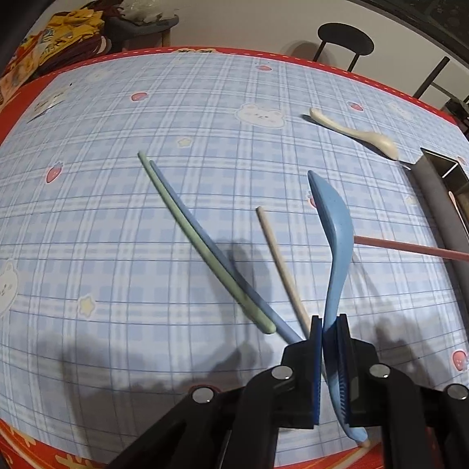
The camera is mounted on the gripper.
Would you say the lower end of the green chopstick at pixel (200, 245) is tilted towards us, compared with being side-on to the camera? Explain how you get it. Ends: lower (273, 333); upper (138, 151)
Axis, upper to lower (right, down, forward): (0.60, 0.71, -0.37)
Result: Yes.
